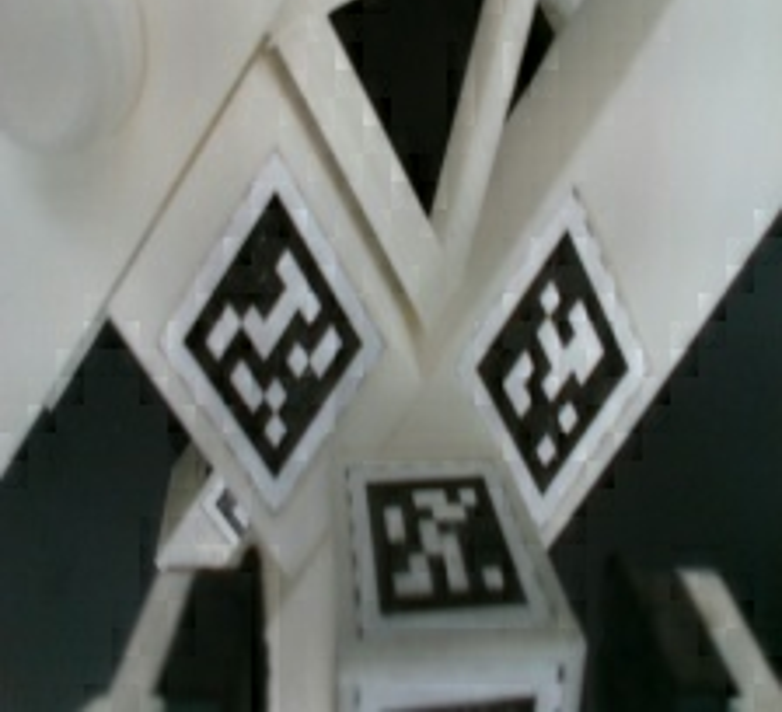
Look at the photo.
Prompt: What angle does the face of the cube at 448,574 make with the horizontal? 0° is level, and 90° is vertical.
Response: 89°

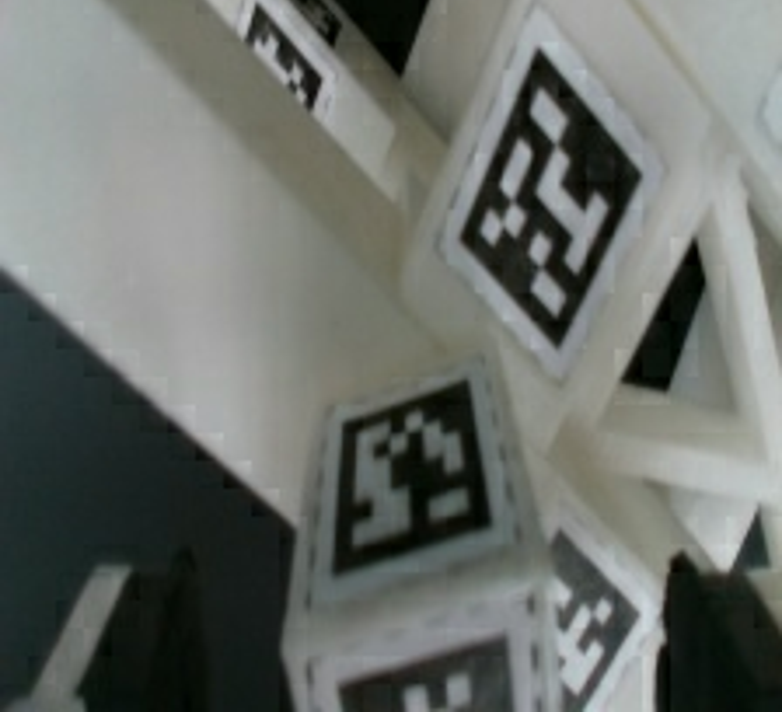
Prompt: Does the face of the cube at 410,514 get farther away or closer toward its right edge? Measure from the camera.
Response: Closer

